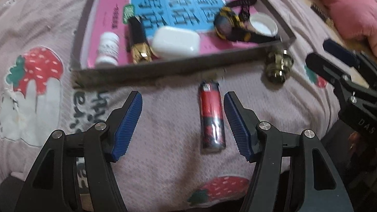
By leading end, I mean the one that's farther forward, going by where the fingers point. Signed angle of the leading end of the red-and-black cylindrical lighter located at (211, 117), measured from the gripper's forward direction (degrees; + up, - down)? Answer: 33
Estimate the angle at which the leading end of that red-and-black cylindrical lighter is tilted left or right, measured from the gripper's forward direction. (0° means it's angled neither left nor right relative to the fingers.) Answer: 0 degrees
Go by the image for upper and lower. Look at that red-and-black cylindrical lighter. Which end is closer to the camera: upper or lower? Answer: the lower end
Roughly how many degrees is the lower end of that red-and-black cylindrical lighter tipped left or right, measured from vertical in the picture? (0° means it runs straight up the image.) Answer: 4 degrees right
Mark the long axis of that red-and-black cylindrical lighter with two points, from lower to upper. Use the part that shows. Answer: (213, 153) and (208, 81)
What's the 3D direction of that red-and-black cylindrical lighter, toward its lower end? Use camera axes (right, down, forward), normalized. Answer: x=0.02, y=0.93, z=-0.38
